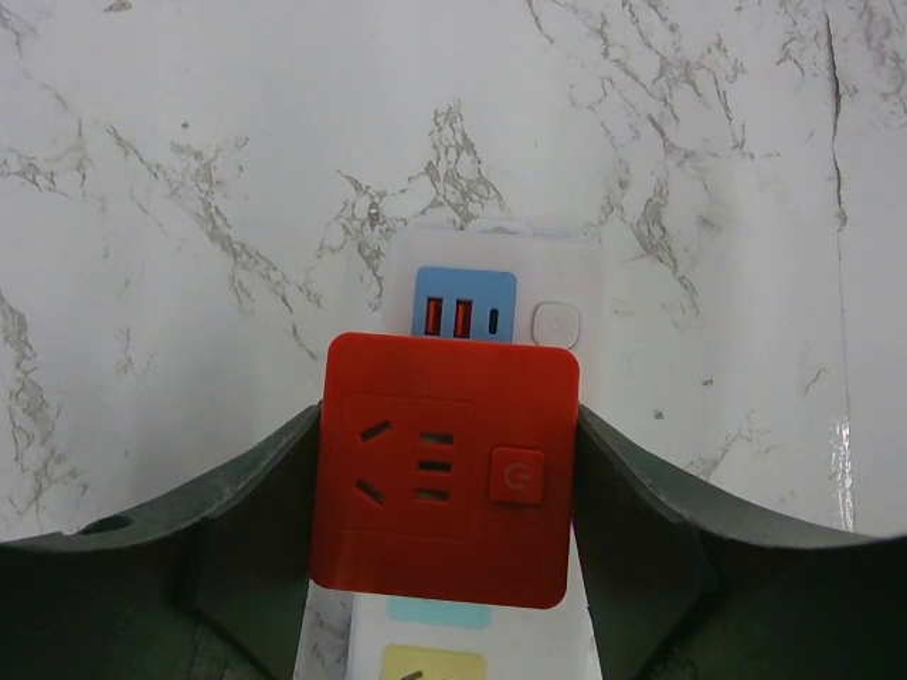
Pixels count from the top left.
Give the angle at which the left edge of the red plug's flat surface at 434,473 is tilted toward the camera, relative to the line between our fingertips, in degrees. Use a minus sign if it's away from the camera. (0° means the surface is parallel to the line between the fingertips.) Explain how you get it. Normal (right, down, forward): (-0.04, -0.11, -0.99)
Line between the fingertips: (1.00, -0.01, 0.01)
Result: -3
